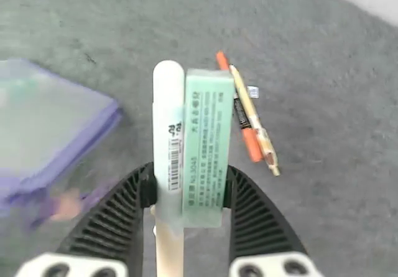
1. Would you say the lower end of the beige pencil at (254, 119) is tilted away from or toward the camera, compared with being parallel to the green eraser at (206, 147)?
toward
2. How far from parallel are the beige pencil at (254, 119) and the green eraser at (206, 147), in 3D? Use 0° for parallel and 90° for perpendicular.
36°
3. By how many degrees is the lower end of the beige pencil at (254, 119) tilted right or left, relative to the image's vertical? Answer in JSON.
{"direction": "right", "degrees": 24}
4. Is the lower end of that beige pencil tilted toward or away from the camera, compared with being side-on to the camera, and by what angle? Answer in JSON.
{"direction": "toward", "degrees": 5}
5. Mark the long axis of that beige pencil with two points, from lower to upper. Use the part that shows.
(279, 175) and (230, 65)
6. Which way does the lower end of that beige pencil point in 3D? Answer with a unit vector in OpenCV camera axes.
x=0.38, y=0.92, z=-0.09
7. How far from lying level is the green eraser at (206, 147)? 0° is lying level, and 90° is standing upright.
32°
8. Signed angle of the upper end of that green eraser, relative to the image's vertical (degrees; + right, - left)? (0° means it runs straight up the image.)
3
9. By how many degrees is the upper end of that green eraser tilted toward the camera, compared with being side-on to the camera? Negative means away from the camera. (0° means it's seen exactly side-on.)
26
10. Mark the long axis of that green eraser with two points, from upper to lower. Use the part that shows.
(209, 69) and (202, 227)
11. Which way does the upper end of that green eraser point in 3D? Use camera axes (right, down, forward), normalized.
x=0.03, y=-0.92, z=-0.38
